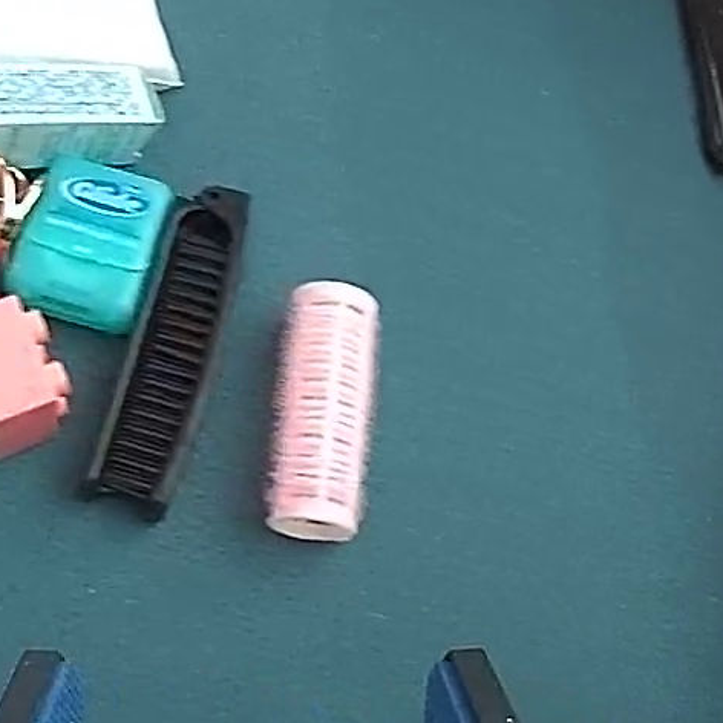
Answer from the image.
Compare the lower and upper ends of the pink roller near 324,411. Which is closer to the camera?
Lower
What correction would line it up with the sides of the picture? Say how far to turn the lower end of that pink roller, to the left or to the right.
Turn it right by 4°
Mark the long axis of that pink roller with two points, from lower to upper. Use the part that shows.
314,540 and 332,282
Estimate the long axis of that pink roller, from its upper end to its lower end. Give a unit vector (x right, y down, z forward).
x=-0.05, y=0.90, z=-0.43
